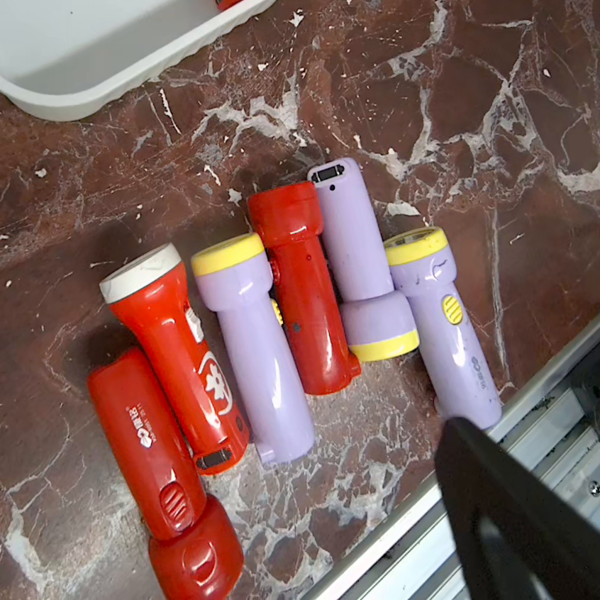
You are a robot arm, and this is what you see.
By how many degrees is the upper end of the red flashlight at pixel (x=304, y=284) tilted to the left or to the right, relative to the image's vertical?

Left by 14°.

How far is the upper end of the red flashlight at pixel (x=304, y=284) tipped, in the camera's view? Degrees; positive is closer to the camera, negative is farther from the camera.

12

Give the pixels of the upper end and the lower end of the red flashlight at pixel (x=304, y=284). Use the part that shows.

(x=280, y=186) and (x=331, y=392)

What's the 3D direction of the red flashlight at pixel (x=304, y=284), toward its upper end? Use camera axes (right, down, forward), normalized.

(-0.23, -0.95, -0.23)

